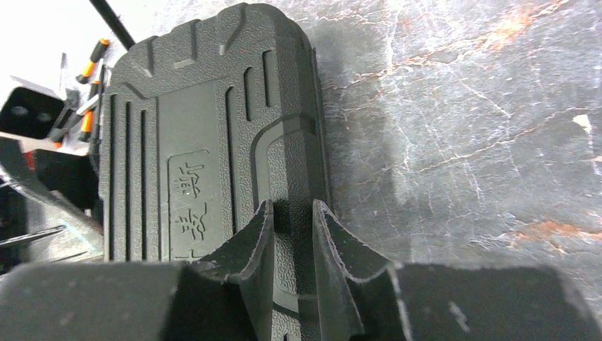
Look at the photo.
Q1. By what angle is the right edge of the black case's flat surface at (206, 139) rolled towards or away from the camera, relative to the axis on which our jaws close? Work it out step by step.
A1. Normal (right, down, forward): [-0.44, -0.09, -0.89]
Line between the fingertips: [1.00, 0.00, 0.00]
Result: Towards by 26°

